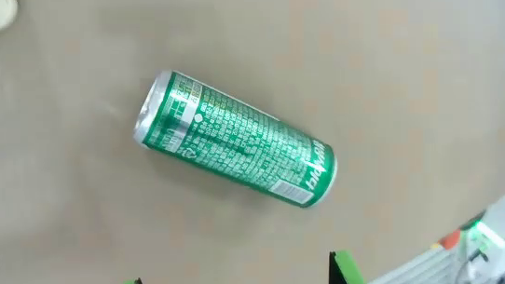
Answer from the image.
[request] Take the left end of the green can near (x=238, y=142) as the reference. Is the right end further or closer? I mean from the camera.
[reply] further
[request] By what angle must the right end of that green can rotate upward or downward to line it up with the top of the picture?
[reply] turn it 24° up
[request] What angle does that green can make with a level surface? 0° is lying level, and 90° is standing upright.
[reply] 1°
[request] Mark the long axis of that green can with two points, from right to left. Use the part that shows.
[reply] (x=332, y=184) and (x=143, y=101)
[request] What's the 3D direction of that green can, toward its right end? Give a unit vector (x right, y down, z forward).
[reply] (0.86, 0.39, 0.34)
